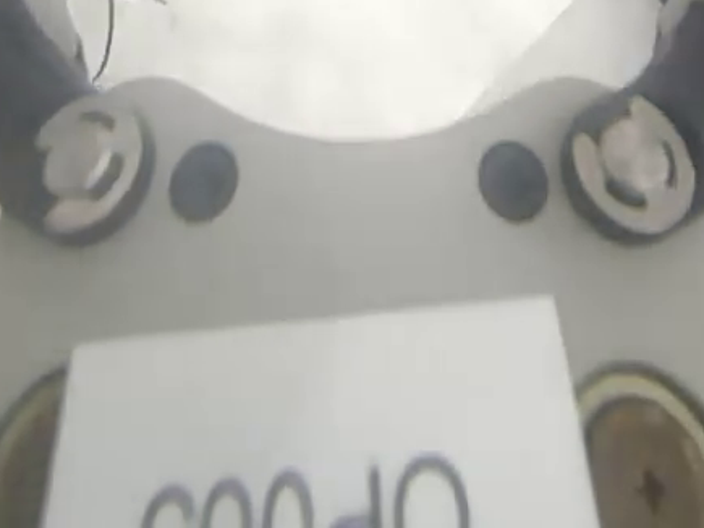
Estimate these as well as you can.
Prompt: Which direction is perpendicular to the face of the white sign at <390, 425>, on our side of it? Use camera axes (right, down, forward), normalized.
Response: x=-0.09, y=-0.34, z=-0.94

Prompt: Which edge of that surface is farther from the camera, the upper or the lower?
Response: Upper

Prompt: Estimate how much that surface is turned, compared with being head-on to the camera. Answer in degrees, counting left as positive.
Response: 3

